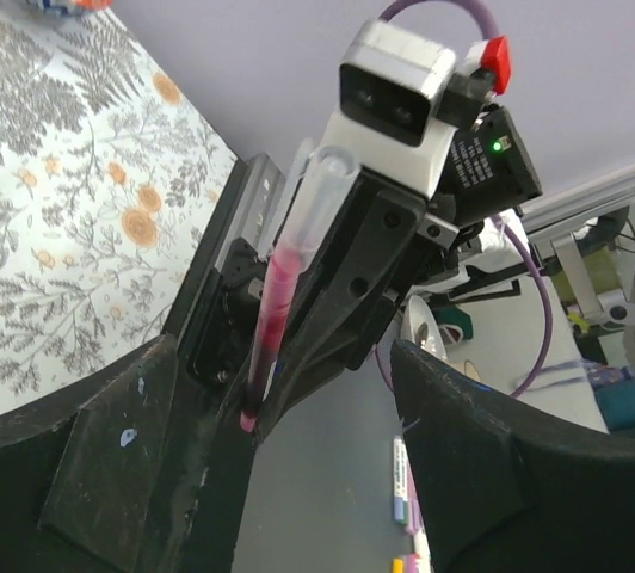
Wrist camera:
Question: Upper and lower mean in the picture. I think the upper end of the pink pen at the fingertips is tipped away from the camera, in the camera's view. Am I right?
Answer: no

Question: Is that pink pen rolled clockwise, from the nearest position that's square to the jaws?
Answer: yes

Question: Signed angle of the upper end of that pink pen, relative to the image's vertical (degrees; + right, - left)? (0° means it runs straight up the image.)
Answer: 17

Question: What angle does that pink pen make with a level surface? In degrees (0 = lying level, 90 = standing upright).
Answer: 49 deg

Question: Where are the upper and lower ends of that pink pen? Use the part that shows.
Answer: (329, 143) and (242, 429)

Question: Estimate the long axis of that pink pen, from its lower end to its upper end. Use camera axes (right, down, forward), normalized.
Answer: x=0.24, y=-0.63, z=-0.74

